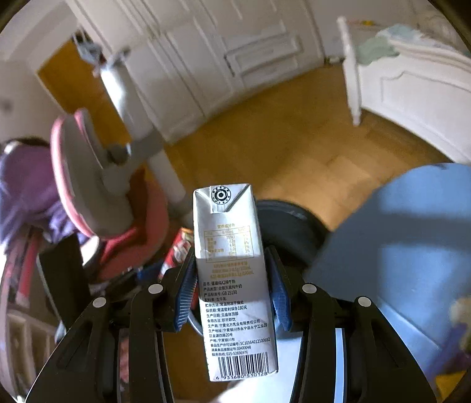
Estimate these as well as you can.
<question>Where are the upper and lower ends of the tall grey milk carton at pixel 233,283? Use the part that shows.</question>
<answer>221,184 and 246,379</answer>
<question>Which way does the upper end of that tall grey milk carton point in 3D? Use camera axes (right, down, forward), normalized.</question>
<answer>[-0.14, -0.91, 0.40]</answer>
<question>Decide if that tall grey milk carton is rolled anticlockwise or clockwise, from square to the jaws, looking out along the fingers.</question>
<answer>Anticlockwise.</answer>
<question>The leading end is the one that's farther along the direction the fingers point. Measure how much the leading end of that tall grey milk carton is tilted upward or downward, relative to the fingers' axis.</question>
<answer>Upward by 53 degrees.</answer>
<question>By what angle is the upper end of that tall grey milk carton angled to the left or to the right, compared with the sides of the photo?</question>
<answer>To the left by 7 degrees.</answer>
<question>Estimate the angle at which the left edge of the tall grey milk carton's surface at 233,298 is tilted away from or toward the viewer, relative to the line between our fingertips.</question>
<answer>Away from the viewer by 3 degrees.</answer>
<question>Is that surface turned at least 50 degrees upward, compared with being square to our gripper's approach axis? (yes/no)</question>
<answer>No.</answer>
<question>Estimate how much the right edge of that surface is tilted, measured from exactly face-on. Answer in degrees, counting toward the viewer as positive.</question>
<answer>1</answer>
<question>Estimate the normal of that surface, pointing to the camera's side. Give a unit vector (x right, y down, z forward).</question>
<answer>[-0.01, -0.41, -0.91]</answer>
